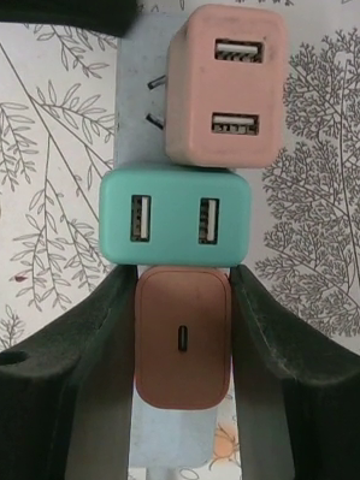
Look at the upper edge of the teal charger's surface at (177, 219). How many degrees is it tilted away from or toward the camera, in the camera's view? 5° toward
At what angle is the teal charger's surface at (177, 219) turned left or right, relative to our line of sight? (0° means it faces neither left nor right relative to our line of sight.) 2° right
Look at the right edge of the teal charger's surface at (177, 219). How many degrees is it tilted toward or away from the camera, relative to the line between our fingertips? 4° away
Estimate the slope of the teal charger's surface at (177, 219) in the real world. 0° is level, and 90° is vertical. 6°
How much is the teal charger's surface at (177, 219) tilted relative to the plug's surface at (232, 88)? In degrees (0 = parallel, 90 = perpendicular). 4°
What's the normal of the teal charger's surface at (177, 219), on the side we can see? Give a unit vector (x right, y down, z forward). x=0.05, y=0.14, z=-0.99
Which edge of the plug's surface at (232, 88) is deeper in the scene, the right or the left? Right
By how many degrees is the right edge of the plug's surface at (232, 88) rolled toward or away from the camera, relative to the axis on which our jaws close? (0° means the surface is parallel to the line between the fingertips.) 6° away
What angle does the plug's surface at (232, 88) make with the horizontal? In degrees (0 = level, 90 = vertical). 4°
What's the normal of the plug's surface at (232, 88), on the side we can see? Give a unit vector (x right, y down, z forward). x=0.08, y=0.20, z=-0.98
